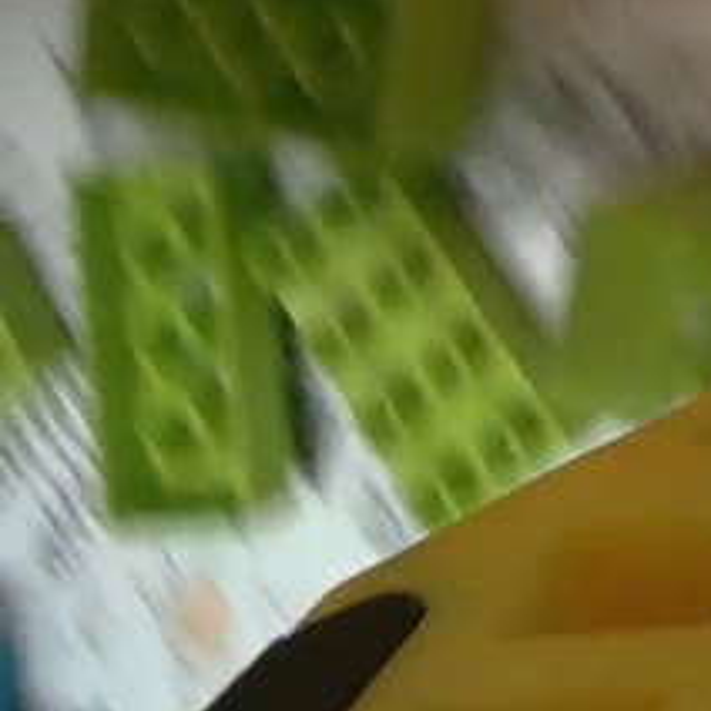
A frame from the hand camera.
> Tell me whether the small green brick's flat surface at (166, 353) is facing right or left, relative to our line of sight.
Left
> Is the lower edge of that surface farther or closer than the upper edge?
Farther
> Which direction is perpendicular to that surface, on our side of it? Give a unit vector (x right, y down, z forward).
(-0.69, 0.26, -0.67)
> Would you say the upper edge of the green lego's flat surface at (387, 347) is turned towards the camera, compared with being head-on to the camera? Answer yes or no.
Yes
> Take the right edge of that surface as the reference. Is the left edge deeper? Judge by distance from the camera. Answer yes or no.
Yes
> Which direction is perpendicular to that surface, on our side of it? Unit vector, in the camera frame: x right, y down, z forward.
(-0.63, 0.20, -0.75)
